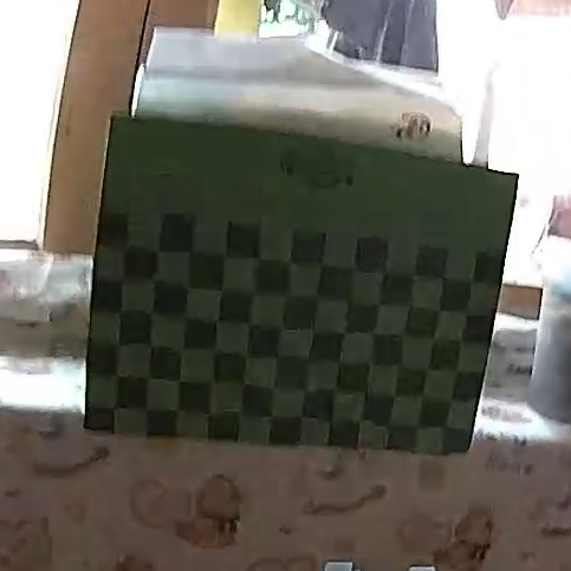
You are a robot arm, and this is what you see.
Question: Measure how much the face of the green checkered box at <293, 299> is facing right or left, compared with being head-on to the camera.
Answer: 8 deg right.

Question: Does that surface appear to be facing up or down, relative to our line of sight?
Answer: Down.

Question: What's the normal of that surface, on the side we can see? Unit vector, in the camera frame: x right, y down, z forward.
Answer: x=0.13, y=0.16, z=-0.98

